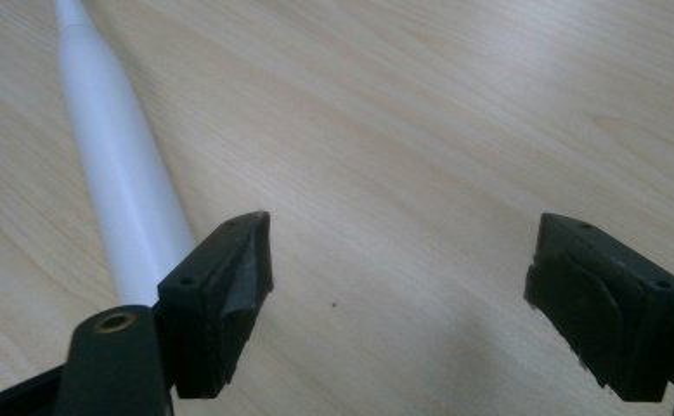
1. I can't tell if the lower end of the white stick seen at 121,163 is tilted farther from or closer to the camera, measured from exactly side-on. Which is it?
Closer
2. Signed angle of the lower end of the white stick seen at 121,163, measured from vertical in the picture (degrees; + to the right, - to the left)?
18
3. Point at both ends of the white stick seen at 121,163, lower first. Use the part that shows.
165,299 and 67,0
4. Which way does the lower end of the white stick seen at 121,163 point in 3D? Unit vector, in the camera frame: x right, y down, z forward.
x=0.45, y=0.80, z=-0.38
